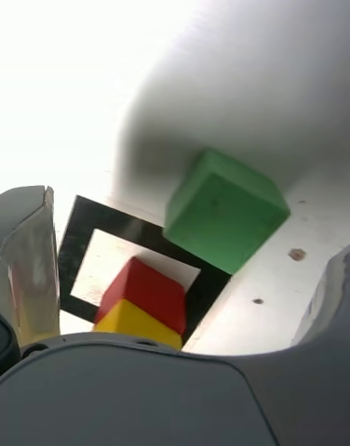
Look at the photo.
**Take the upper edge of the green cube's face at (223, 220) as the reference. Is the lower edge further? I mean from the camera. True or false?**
true

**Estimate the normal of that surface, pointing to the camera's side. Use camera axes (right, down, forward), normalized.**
(-0.04, 0.44, -0.90)

